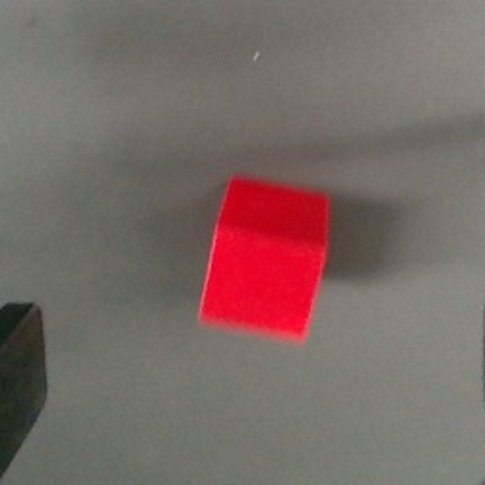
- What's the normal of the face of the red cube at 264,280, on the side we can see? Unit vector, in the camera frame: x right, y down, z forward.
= (-0.11, 0.49, -0.87)
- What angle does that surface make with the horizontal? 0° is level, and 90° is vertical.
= 2°
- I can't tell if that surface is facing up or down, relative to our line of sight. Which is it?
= Down
